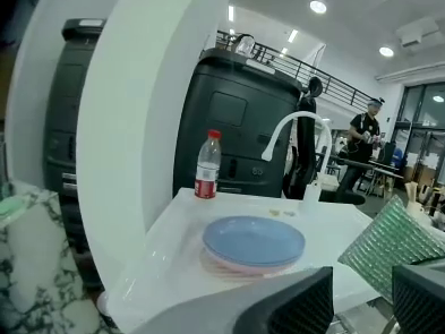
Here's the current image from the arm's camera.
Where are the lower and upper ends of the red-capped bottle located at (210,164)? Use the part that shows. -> (208,198) and (215,129)
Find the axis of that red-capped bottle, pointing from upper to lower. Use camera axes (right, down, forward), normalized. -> (-0.10, 0.99, 0.08)
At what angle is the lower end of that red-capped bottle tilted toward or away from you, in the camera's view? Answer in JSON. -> {"direction": "away", "degrees": 5}
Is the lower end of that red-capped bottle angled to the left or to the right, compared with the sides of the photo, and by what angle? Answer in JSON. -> {"direction": "left", "degrees": 6}
